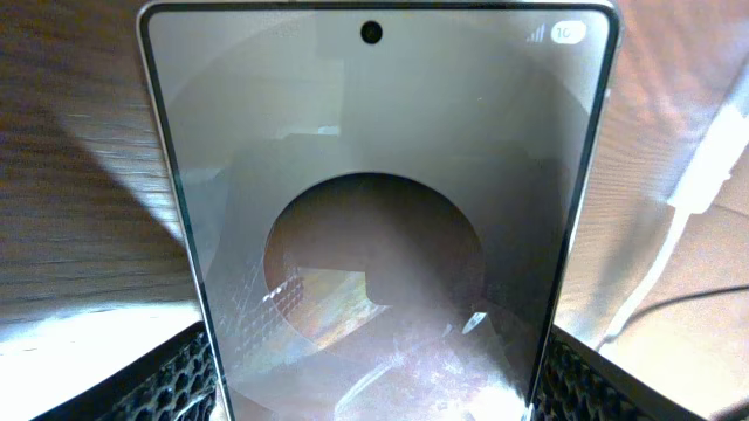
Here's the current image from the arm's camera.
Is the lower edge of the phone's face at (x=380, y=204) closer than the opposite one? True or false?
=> False
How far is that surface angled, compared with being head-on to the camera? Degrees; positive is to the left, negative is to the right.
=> 1
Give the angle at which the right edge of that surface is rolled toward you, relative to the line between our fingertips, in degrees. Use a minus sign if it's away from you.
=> 1
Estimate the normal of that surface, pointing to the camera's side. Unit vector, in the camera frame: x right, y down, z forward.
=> [-0.03, 0.41, -0.91]
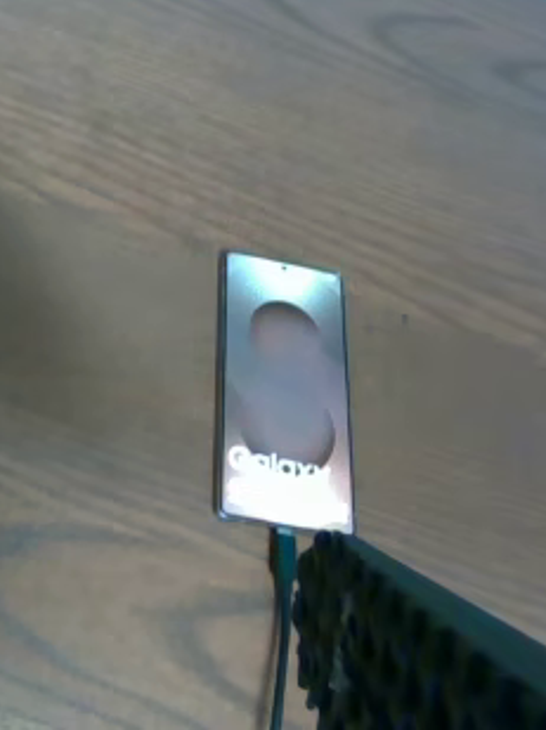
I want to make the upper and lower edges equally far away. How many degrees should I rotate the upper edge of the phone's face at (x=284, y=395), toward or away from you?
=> Turn it toward me by 21°
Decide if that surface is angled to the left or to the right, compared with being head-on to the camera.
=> Right
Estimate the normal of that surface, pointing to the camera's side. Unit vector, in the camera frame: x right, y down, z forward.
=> [0.47, -0.34, -0.81]
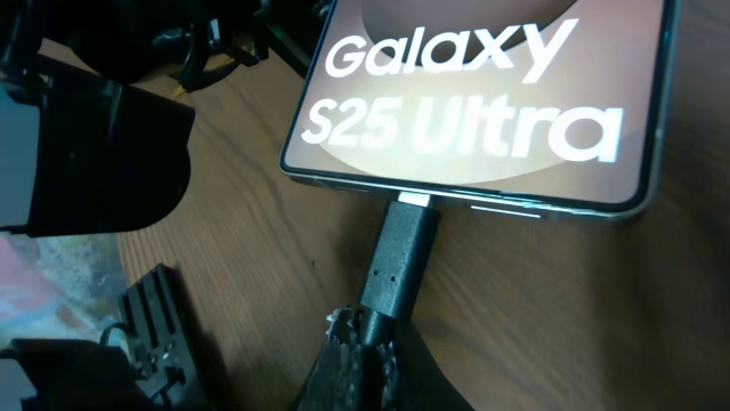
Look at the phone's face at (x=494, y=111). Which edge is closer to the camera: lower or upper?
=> Lower
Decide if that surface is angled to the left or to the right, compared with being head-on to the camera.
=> Left
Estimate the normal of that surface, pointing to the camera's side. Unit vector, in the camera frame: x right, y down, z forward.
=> [-0.47, -0.29, -0.83]
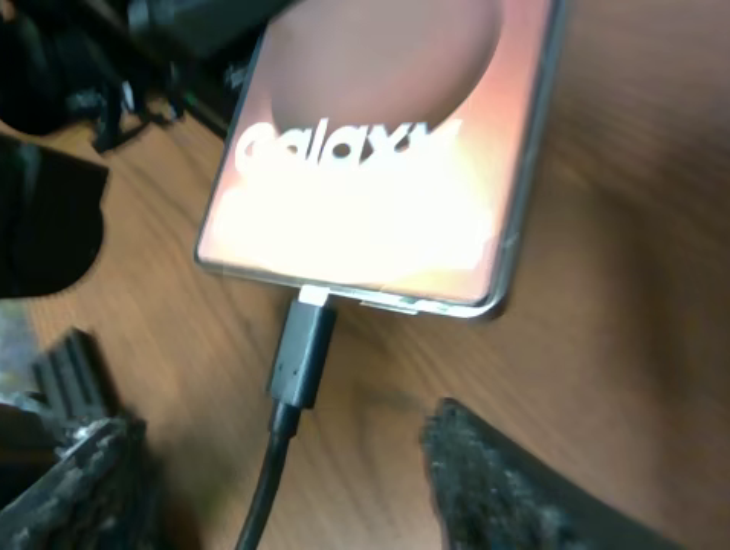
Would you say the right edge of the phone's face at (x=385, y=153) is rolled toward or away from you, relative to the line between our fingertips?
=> Toward
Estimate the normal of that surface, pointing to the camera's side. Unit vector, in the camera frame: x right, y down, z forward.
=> [-0.42, -0.28, -0.86]
